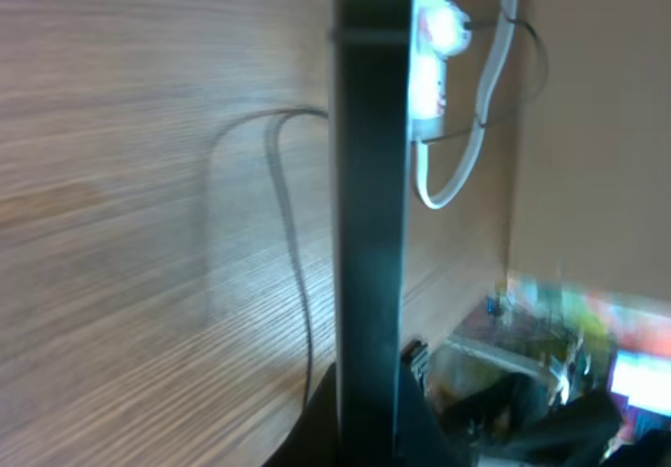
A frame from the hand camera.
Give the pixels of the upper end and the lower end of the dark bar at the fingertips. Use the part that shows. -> x=372, y=0 and x=367, y=464
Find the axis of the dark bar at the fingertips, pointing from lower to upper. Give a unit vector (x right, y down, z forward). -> (-0.02, -0.95, -0.32)
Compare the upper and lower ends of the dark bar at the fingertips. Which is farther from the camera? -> Lower
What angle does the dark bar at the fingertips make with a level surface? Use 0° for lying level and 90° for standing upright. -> 0 degrees
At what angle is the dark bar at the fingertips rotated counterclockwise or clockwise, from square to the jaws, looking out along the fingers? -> 0 degrees
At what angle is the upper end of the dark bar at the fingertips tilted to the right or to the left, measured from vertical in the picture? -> Right by 1 degree
